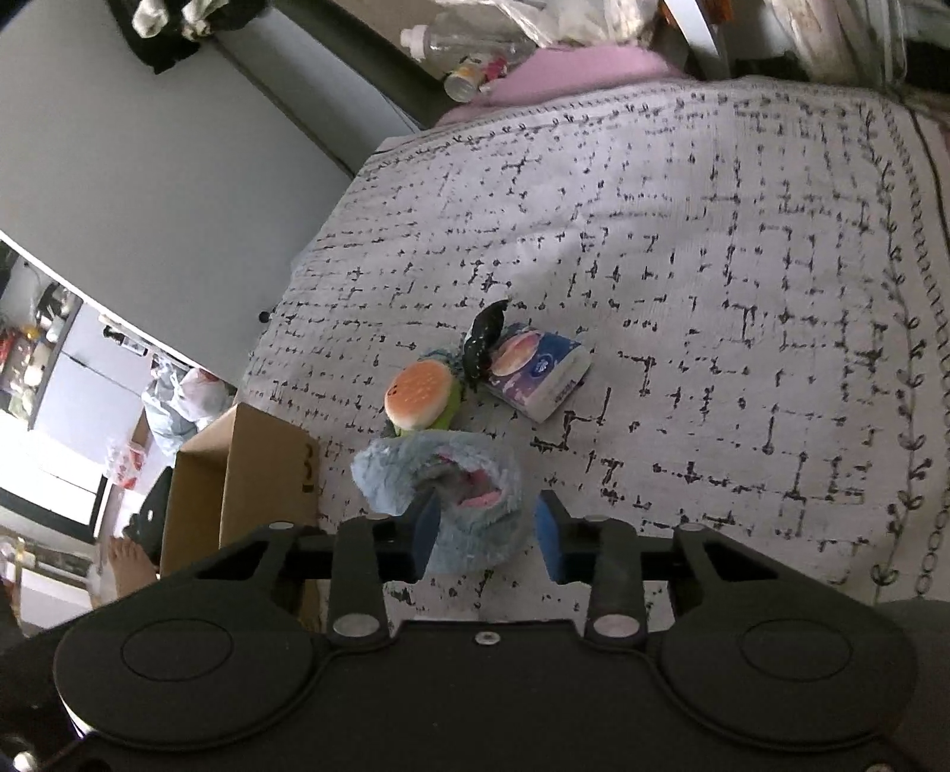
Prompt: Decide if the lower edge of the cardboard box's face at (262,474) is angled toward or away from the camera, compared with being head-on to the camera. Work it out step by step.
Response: Normal (right, down, forward): x=0.80, y=-0.41, z=-0.43
Result: Toward the camera

